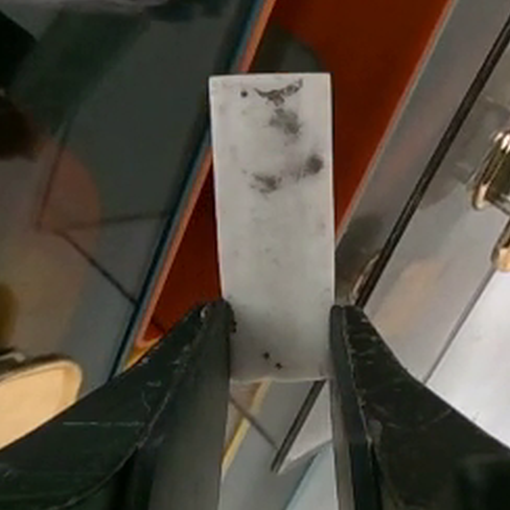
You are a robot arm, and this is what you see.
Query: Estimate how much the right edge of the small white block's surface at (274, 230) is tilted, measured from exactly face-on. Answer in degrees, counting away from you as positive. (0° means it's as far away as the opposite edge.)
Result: -3
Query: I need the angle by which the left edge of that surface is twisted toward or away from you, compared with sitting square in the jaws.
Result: 0°
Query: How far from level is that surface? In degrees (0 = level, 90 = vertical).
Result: 37°
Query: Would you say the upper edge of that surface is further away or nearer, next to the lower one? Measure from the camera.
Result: nearer
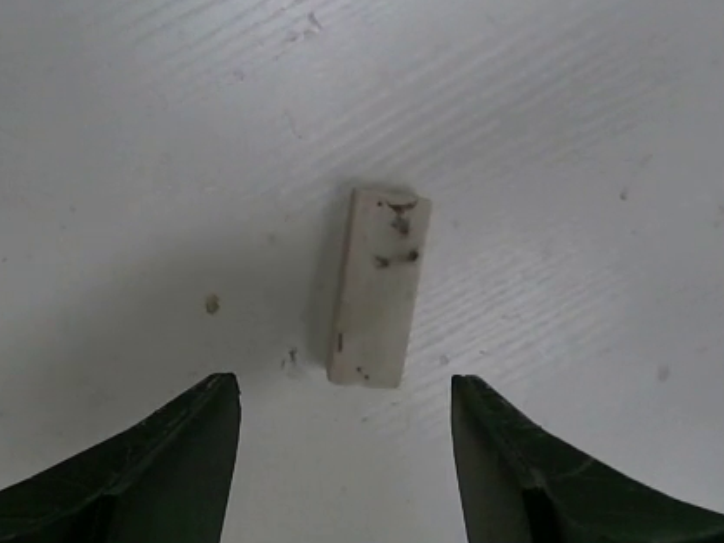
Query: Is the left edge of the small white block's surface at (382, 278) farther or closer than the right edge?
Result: closer
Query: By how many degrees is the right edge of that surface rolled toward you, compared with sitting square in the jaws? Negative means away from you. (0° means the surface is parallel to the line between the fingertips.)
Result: -7
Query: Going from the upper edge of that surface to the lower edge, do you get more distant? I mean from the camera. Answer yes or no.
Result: yes
